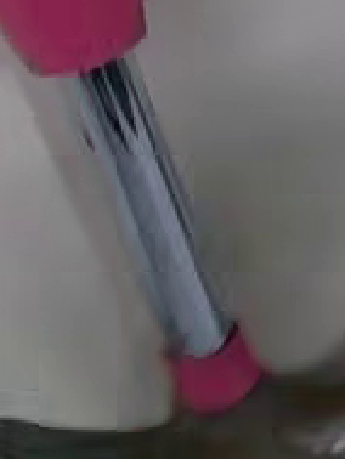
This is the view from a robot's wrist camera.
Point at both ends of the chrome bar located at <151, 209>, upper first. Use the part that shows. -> <99, 66> and <204, 356>
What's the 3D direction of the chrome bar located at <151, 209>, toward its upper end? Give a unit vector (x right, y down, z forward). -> (-0.30, -0.84, -0.45)
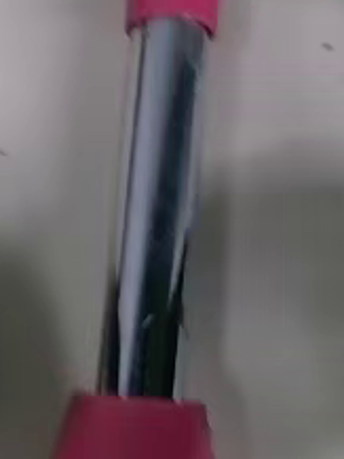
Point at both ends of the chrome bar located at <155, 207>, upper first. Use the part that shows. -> <172, 20> and <137, 397>
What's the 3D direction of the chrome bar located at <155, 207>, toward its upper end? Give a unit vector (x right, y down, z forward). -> (0.09, -0.98, 0.16)
